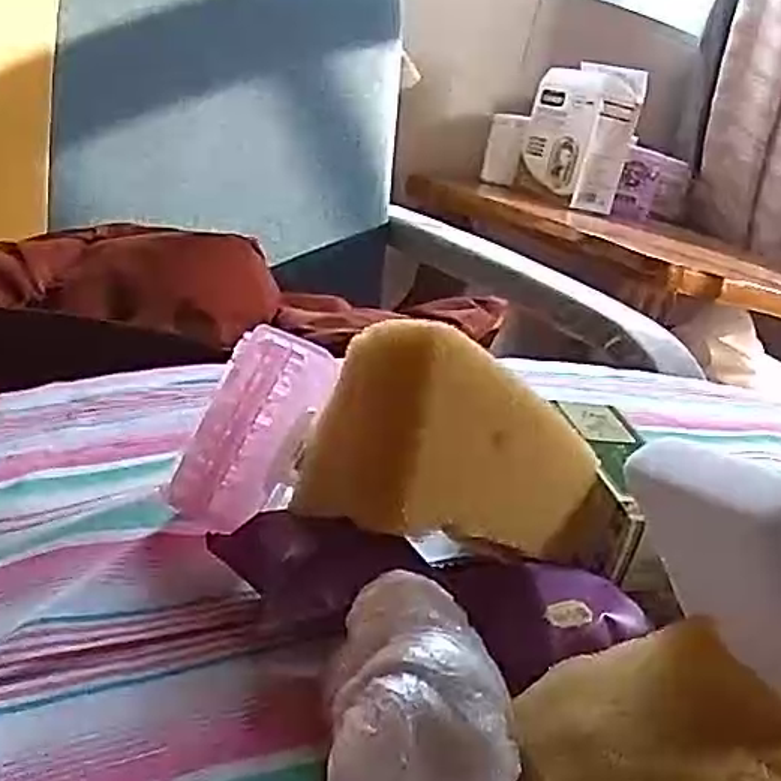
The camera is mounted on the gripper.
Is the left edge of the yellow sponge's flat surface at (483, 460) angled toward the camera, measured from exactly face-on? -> Yes.
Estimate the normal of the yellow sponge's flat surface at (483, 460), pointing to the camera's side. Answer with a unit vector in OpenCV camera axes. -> [0.65, -0.04, -0.76]
